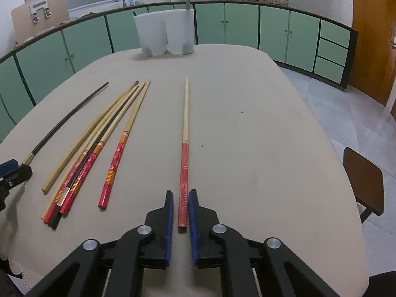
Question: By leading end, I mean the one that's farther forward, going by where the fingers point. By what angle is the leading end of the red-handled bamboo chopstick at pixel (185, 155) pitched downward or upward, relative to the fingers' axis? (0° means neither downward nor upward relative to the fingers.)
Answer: 31° up.

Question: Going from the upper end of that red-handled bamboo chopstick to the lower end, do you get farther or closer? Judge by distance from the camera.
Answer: Closer.

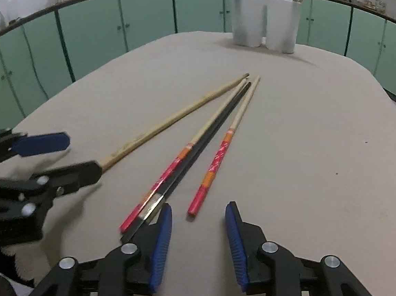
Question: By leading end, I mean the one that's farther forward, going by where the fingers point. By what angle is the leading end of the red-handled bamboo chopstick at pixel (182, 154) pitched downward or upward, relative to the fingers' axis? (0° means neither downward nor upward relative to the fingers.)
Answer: 30° up.

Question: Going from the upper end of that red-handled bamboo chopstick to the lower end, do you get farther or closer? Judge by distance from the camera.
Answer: Closer.

